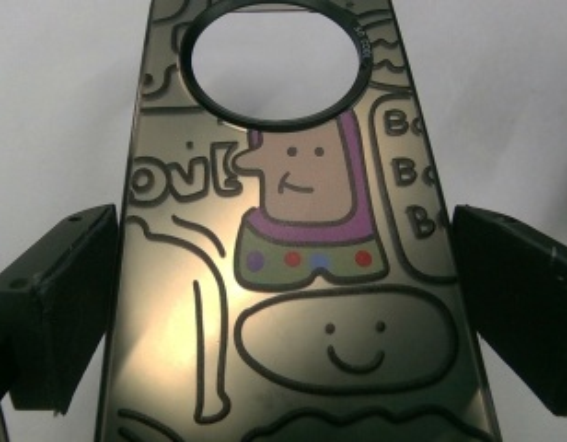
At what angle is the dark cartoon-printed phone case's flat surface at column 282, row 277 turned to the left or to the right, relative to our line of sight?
5 deg right

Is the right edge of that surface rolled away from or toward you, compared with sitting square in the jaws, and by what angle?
0 deg

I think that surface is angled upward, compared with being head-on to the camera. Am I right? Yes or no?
Yes

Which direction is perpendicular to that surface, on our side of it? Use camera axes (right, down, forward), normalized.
[0.09, -0.40, -0.91]

